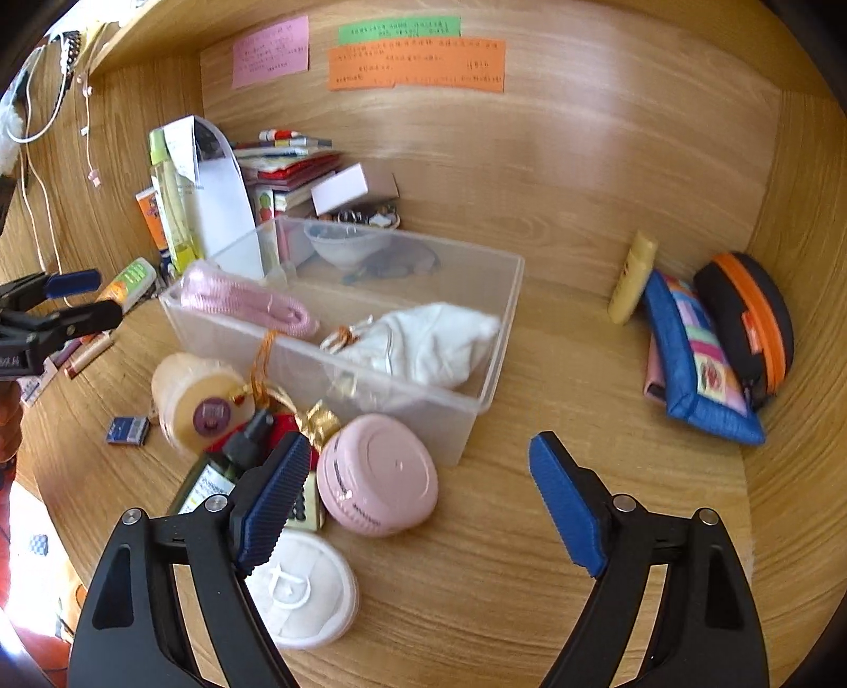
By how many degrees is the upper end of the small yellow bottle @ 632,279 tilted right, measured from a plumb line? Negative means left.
0
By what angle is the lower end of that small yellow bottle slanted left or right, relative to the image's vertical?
Left by 22 deg
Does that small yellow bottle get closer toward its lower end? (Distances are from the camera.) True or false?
False
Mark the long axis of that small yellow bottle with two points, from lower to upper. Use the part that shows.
614,322 and 648,235
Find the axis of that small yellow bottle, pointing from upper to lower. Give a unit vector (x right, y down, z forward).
[-0.03, 0.73, 0.68]
